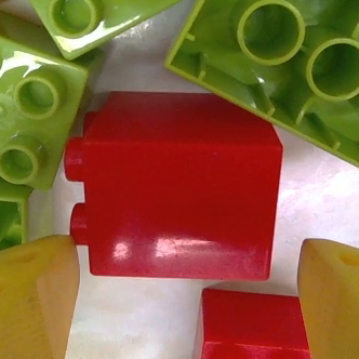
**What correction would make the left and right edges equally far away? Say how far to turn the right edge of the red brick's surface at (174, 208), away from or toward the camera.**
turn it 3° away from the camera

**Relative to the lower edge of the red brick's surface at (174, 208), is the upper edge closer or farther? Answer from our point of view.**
closer

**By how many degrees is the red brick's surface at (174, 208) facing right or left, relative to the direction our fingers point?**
1° left

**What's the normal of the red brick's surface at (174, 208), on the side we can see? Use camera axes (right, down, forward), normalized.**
x=-0.04, y=0.46, z=-0.89

